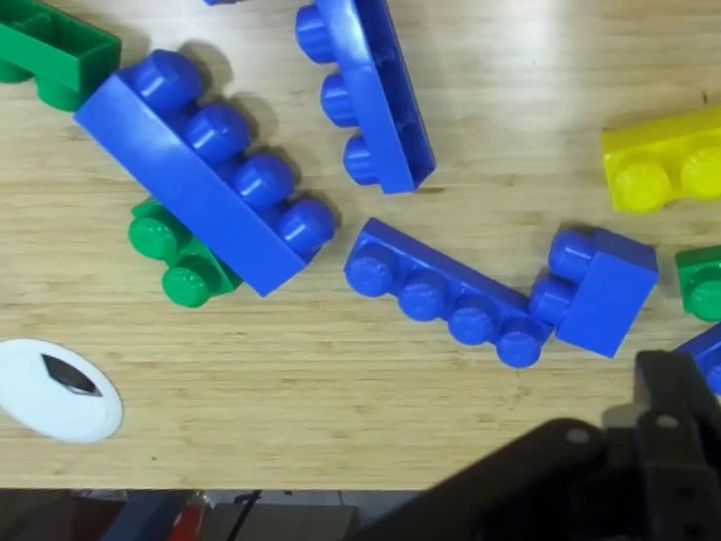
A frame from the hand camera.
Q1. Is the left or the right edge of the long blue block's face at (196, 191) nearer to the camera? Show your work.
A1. Normal (right, down, forward): [-0.28, 0.42, -0.86]
Result: right

